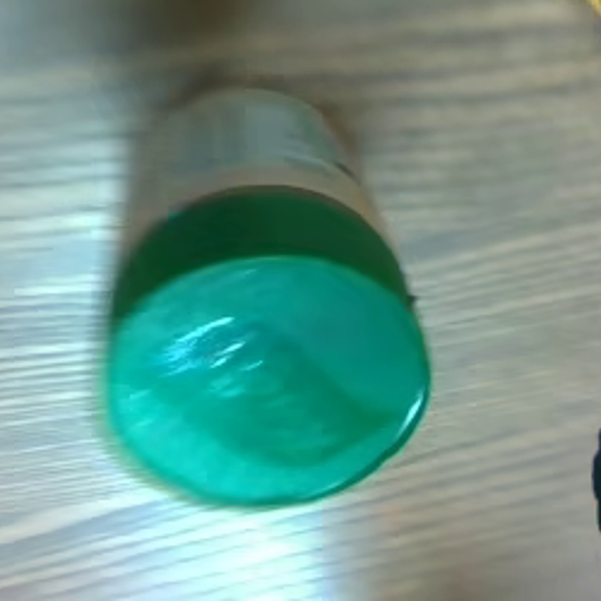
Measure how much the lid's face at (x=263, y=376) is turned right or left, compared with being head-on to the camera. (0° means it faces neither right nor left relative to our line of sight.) Right by 5°
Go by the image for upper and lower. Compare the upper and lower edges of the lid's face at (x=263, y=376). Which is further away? The lower edge
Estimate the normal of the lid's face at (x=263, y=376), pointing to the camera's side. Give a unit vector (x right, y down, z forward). (0.12, 0.48, -0.87)
